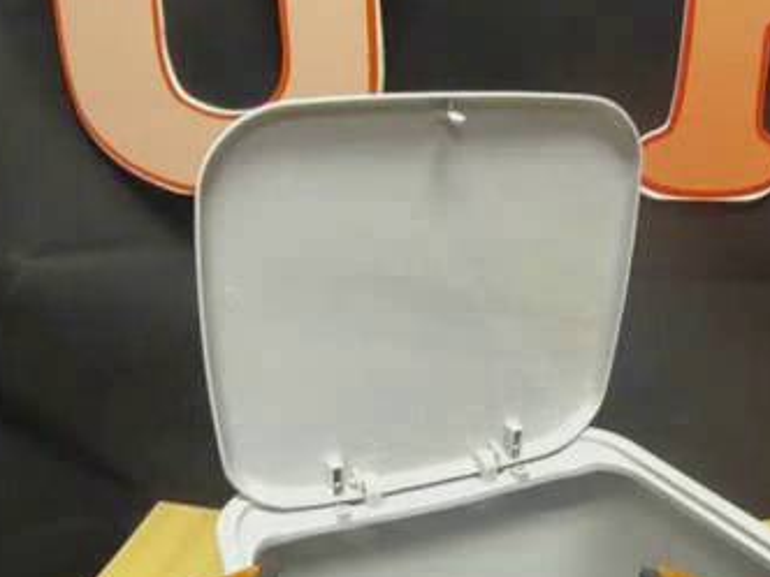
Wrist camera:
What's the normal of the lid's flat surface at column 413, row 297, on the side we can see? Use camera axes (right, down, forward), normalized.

x=0.36, y=0.37, z=-0.85

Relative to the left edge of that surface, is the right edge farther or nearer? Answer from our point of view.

Farther

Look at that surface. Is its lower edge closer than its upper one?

No

